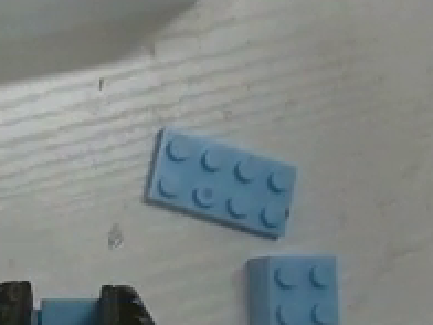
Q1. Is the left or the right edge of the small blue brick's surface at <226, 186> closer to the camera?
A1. Left.

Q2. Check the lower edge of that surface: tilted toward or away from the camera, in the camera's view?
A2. Toward.

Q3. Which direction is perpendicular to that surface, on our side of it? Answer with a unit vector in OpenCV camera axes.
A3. [0.35, -0.22, -0.91]

